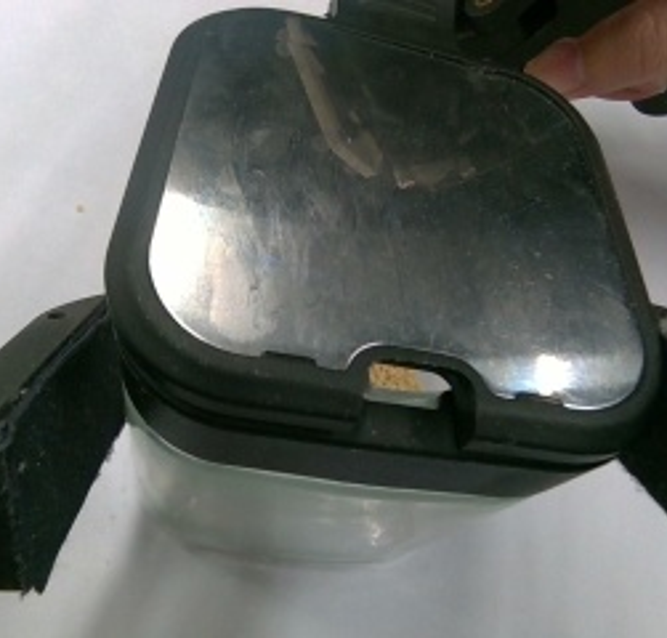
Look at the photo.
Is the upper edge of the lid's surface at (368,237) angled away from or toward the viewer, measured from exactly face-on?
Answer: away
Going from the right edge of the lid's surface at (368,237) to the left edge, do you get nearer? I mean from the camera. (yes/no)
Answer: yes
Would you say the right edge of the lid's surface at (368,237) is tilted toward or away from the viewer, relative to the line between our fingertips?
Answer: away
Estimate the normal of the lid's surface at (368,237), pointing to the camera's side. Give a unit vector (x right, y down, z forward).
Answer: x=0.24, y=-0.47, z=-0.85
